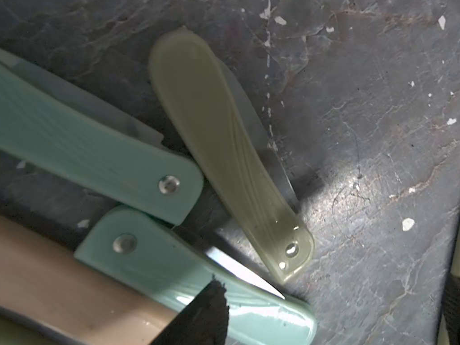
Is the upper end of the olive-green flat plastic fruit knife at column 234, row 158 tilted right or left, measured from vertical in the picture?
Left

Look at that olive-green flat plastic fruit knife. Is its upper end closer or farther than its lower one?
Closer

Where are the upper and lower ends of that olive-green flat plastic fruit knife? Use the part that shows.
column 167, row 33 and column 296, row 274

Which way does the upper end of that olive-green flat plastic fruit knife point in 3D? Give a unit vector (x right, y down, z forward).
x=-0.48, y=-0.84, z=-0.25

